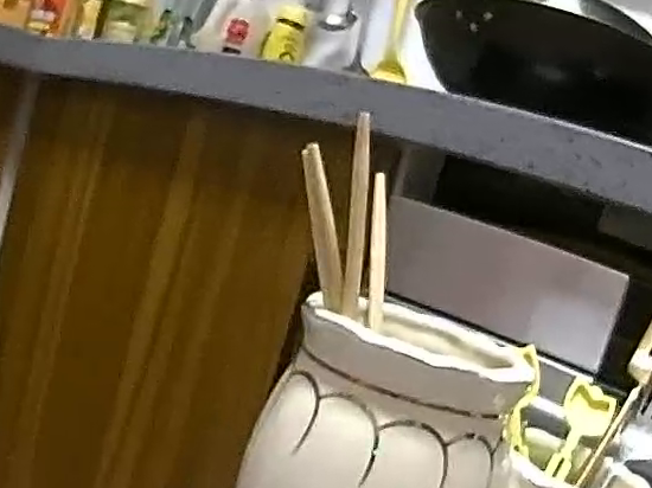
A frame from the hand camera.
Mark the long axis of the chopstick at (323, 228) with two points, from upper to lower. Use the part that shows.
(310, 143) and (335, 312)

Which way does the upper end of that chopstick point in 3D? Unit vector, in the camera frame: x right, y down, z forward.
(-0.14, -0.97, -0.18)

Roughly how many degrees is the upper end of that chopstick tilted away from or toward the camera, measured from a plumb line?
toward by 7 degrees

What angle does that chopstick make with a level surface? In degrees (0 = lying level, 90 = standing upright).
62 degrees

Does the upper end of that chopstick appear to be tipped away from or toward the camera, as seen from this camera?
toward

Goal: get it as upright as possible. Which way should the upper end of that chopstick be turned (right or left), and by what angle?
turn it right by 28 degrees

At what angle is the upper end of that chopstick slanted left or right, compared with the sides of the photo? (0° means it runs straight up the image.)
left by 8 degrees

